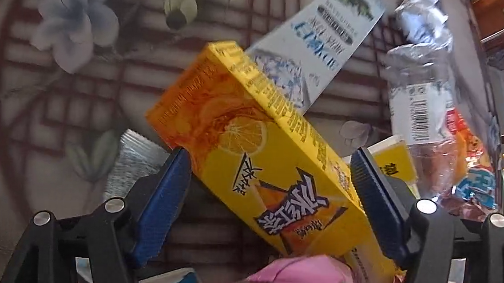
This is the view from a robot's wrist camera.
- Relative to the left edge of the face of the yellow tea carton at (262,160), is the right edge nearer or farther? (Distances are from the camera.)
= nearer
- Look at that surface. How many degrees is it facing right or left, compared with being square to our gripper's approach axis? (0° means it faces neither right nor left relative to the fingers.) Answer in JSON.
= {"direction": "left", "degrees": 12}
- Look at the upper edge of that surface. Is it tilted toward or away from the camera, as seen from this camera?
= toward
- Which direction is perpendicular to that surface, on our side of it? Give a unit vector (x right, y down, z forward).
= x=-0.26, y=0.40, z=-0.88
